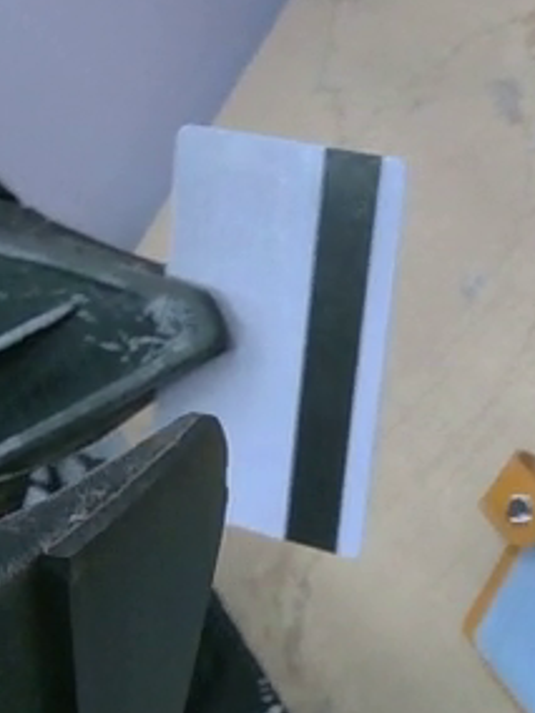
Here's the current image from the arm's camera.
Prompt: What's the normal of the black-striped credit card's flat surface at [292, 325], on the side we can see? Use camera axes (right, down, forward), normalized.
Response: (-0.50, 0.18, -0.85)

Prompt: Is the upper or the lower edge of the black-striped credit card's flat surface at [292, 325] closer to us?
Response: The upper edge.

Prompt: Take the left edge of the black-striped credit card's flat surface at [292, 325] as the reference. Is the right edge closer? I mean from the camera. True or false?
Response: True.

